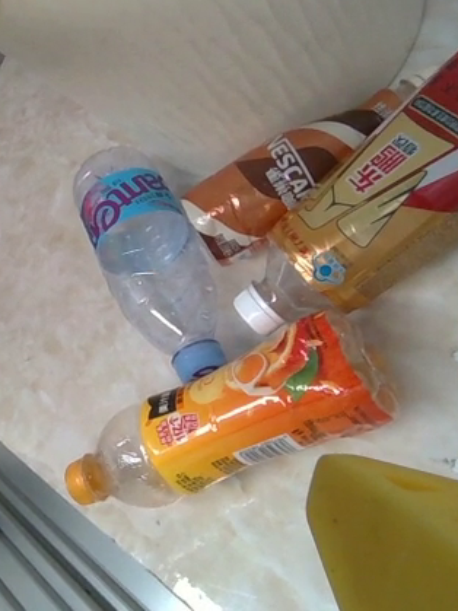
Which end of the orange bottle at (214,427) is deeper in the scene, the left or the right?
the left end

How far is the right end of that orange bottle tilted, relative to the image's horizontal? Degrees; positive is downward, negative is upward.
-23

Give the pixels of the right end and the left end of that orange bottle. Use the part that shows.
(372,358) and (68,489)

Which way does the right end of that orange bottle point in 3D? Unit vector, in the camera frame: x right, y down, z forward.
[0.82, -0.48, -0.30]

